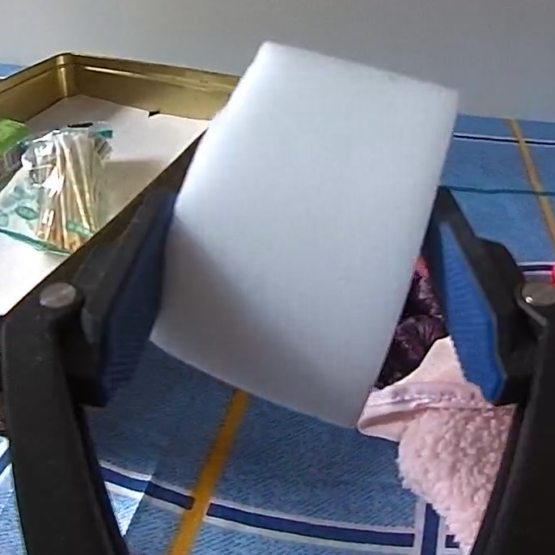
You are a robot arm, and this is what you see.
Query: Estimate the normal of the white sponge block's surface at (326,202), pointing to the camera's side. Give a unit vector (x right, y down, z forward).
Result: (-0.13, -0.24, -0.96)
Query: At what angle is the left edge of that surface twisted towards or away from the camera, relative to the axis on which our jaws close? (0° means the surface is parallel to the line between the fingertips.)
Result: 5° away from the camera.
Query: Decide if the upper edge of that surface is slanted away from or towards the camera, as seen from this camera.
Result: Away from the camera.
